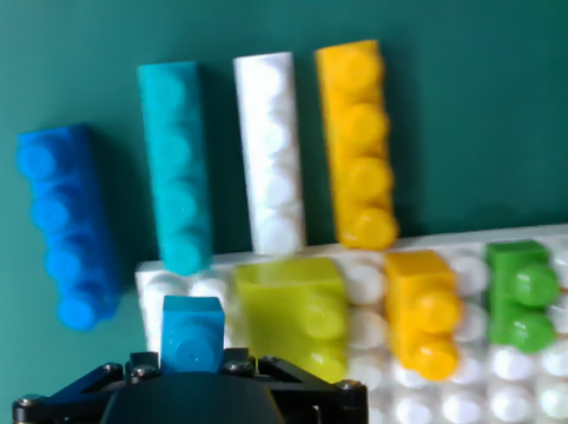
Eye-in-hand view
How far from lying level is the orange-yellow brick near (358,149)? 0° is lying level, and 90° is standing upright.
1 degree
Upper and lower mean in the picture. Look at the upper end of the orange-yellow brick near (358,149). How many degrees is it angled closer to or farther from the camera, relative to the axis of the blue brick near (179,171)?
closer by 6 degrees
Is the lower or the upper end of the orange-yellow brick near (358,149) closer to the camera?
upper
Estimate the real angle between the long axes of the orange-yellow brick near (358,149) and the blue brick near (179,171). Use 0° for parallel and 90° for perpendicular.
8 degrees
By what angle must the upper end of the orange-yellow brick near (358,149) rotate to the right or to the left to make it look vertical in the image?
turn it right by 6 degrees
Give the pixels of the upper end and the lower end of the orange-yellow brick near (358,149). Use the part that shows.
(348,44) and (368,250)
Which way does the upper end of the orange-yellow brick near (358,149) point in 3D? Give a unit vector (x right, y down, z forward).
x=-0.13, y=-0.95, z=-0.28
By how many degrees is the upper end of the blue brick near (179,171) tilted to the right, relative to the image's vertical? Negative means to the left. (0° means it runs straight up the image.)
-4
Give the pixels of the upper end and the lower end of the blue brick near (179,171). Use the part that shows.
(171,63) and (187,275)
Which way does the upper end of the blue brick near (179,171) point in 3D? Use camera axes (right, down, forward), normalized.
x=-0.03, y=-0.98, z=-0.20
